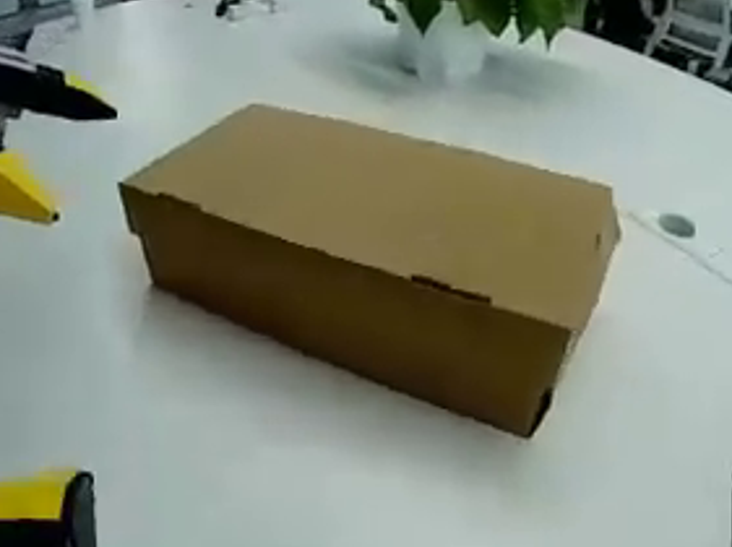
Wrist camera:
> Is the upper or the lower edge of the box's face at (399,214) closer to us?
the lower edge
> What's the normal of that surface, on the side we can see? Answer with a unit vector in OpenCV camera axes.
(-0.01, -0.78, -0.62)
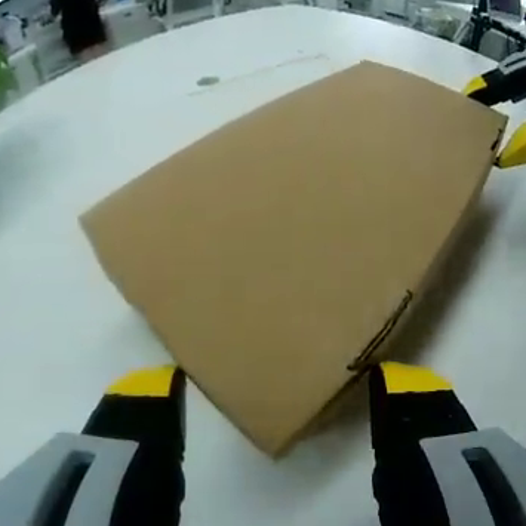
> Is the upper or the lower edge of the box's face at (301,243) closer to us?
the lower edge
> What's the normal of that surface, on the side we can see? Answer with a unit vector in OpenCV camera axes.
(-0.07, -0.55, -0.83)
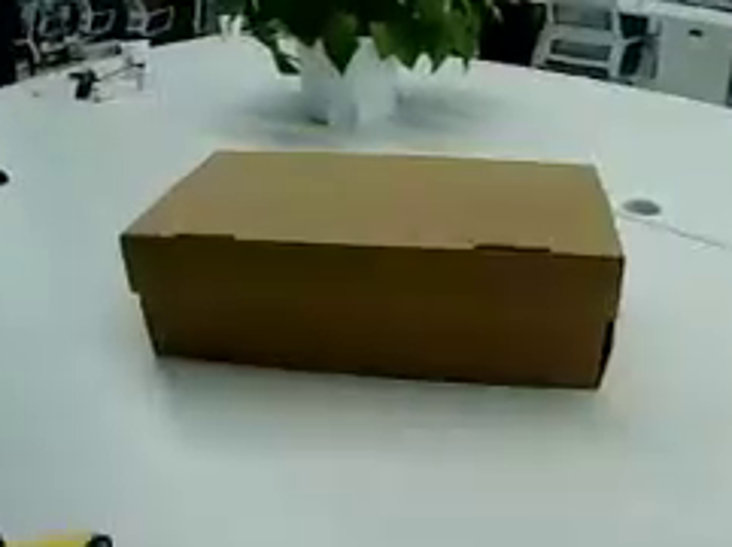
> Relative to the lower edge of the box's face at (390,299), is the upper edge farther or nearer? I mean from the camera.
nearer
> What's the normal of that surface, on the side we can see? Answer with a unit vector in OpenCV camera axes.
(-0.21, 0.50, -0.84)
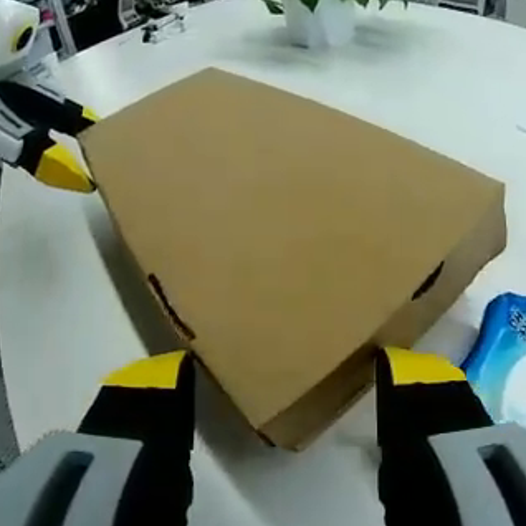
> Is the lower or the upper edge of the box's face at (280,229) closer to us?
the lower edge
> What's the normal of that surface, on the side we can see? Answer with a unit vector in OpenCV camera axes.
(-0.20, -0.63, -0.75)
